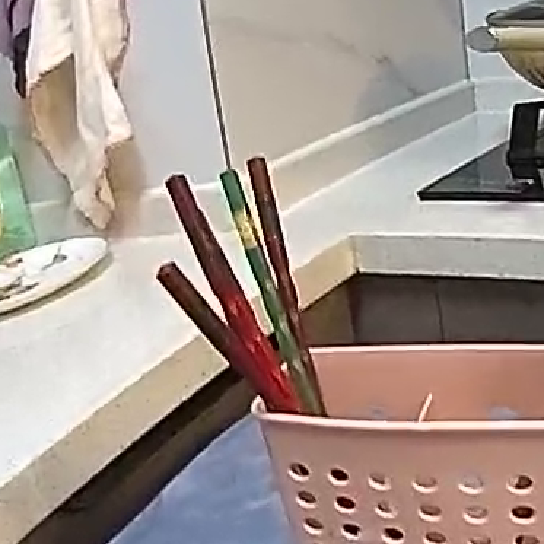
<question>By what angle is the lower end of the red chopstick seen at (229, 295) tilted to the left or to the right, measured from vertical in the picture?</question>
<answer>26 degrees to the right.</answer>
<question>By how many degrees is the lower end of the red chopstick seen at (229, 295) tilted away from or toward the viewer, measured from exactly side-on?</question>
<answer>5 degrees away from the viewer.</answer>
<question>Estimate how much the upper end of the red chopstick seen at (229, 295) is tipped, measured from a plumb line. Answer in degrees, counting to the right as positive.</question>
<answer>-13</answer>
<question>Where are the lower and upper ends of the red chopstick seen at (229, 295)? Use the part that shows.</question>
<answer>(288, 415) and (173, 175)</answer>
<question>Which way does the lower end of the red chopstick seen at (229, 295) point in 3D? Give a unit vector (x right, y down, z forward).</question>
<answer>x=0.43, y=0.90, z=0.08</answer>
